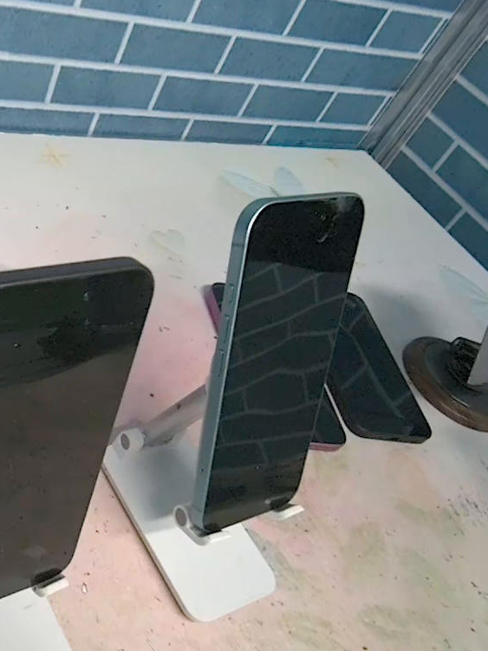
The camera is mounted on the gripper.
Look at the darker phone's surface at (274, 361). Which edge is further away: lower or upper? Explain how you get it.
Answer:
Normal (right, down, forward): (0.71, 0.29, -0.65)
Result: Lower.
